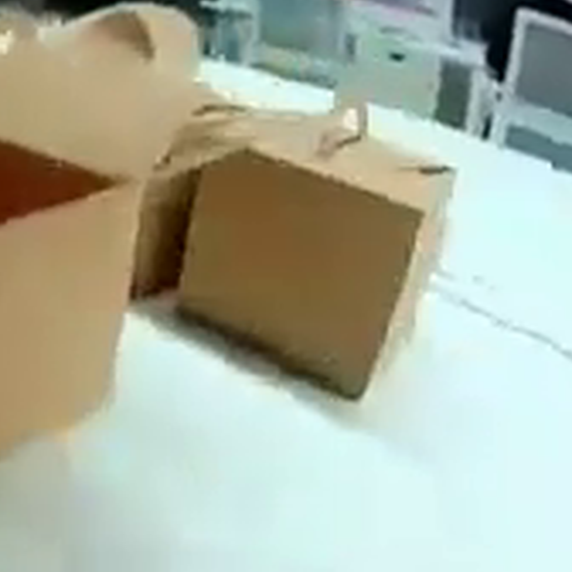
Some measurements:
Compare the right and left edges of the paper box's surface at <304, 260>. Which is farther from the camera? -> the left edge
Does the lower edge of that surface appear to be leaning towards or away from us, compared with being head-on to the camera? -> away from us
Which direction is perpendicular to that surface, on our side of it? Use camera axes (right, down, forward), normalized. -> x=-0.40, y=0.29, z=-0.87
